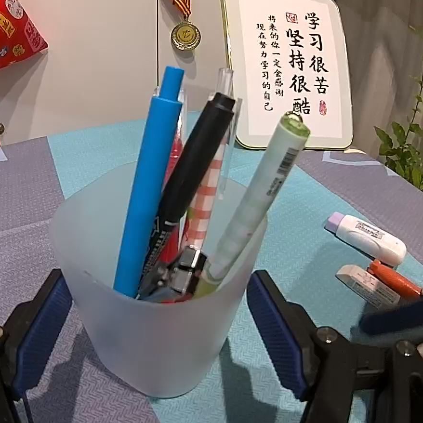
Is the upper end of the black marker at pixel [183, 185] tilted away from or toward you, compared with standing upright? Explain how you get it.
Ends: upper [228, 95]; lower [138, 274]
Axis, lower to upper (right, down, forward): x=0.46, y=-0.84, z=-0.28
Up: x=0.11, y=-0.79, z=-0.61
Result: away
